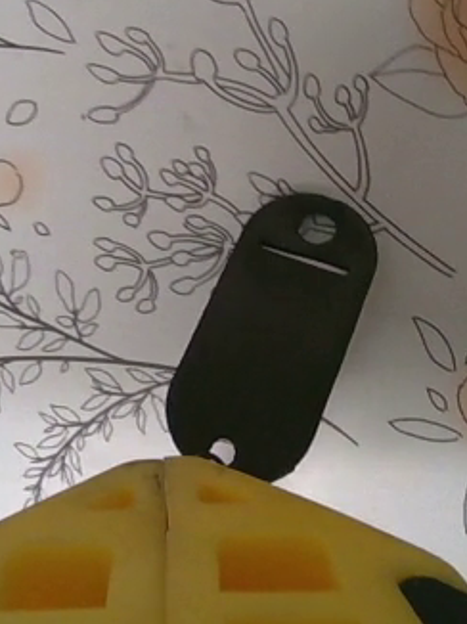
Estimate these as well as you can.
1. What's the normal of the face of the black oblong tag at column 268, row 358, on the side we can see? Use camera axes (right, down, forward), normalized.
x=-0.11, y=-0.24, z=-0.96
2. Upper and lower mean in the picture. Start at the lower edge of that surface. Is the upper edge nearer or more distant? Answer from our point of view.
More distant
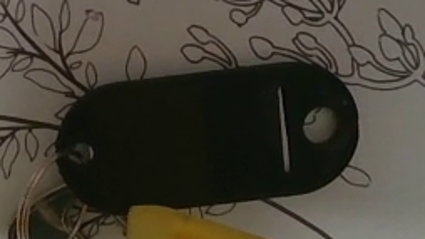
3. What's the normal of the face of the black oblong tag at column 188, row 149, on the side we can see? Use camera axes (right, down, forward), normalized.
x=0.22, y=0.31, z=-0.92
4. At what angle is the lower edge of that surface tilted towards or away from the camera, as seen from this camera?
Away from the camera by 21 degrees
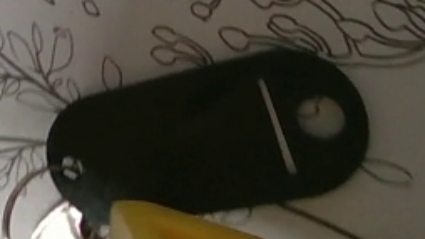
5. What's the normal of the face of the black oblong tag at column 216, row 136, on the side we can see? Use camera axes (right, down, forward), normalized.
x=-0.17, y=0.31, z=-0.94
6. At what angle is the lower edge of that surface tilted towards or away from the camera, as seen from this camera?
Away from the camera by 20 degrees
